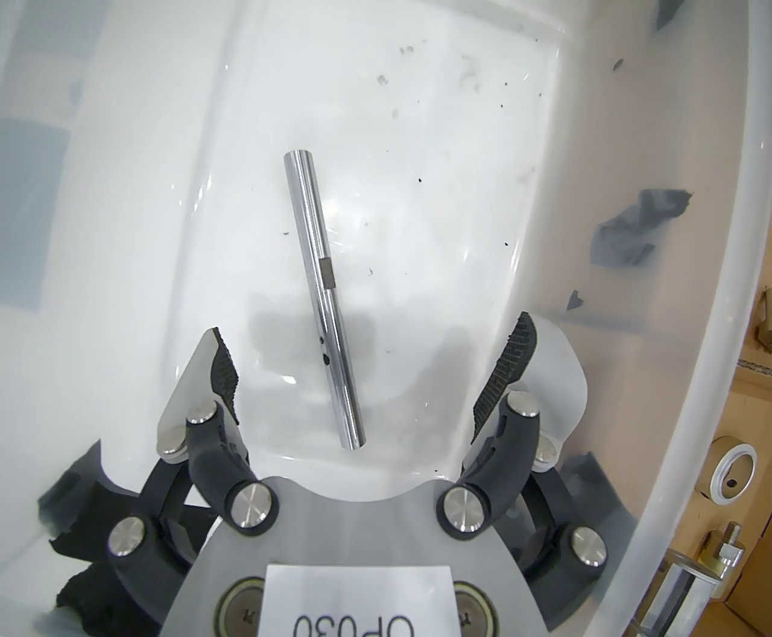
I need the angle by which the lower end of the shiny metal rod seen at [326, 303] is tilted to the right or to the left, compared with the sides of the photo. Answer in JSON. {"direction": "right", "degrees": 11}
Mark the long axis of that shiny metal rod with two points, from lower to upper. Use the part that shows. [354, 449] and [295, 150]
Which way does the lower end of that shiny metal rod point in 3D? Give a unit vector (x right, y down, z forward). [0.17, 0.98, 0.14]
